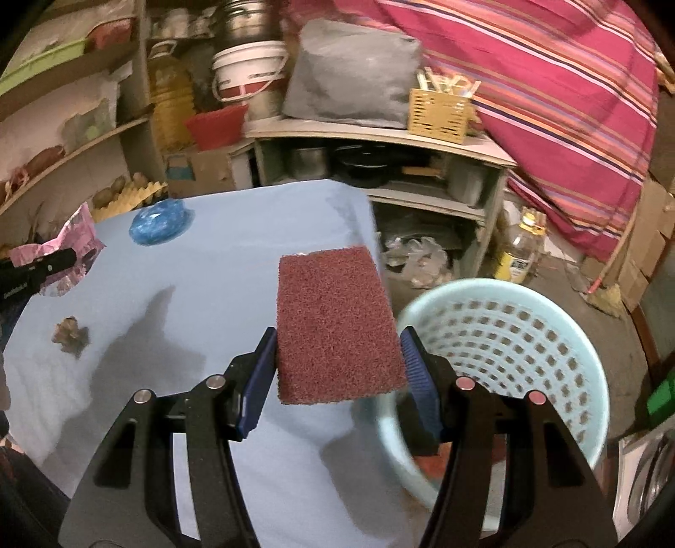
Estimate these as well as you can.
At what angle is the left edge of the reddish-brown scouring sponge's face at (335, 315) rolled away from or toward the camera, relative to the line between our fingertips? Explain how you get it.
Normal (right, down, forward): [-0.04, -0.73, -0.68]
Line between the fingertips: [1.00, 0.00, 0.00]
Result: 2° away from the camera
